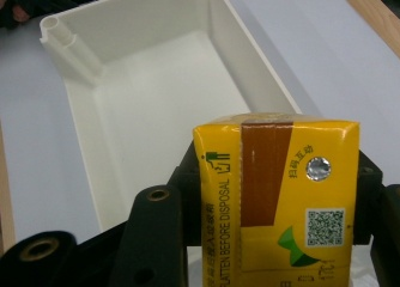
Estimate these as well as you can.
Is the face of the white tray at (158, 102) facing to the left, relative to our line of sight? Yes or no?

yes

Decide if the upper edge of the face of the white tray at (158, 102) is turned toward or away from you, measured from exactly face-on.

away

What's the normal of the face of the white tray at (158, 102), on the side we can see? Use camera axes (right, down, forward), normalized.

x=-0.19, y=-0.37, z=-0.91

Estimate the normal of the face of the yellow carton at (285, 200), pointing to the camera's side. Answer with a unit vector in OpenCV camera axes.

x=-0.21, y=0.13, z=-0.97

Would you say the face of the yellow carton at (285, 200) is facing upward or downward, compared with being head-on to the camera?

down

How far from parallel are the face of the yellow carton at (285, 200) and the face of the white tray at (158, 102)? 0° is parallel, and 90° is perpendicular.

29 deg

